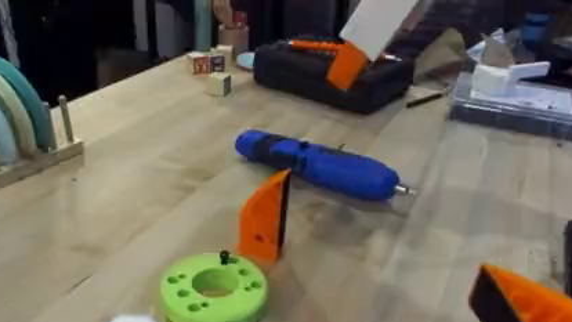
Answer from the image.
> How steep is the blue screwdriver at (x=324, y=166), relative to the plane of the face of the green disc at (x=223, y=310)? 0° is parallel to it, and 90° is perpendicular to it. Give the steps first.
Ends: right (x=413, y=196); left (x=237, y=137)
Axis, left to right (right, down, forward): [0.85, 0.29, -0.45]
Other normal: [0.08, -0.89, -0.45]
Result: 1 degree
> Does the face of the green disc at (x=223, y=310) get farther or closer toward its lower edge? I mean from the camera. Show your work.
Normal (right, down, forward): [0.08, -0.89, -0.45]
Result: closer
